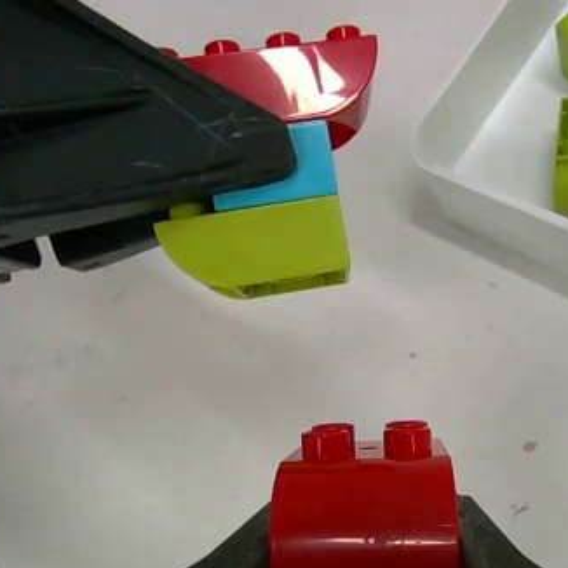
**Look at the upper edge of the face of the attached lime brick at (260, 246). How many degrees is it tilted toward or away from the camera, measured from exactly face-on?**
12° toward

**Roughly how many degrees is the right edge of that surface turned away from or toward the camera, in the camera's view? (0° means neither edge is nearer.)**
6° toward

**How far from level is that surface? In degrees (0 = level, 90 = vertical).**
48°

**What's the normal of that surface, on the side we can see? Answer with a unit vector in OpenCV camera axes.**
(-0.06, 0.26, -0.96)

